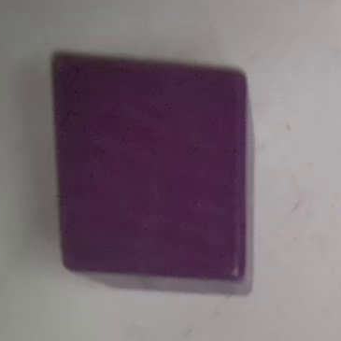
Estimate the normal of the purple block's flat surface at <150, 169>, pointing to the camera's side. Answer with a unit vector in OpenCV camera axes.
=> (-0.22, -0.23, -0.95)
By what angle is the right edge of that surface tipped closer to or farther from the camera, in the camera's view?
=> 14° closer to the camera
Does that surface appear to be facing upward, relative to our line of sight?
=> Yes
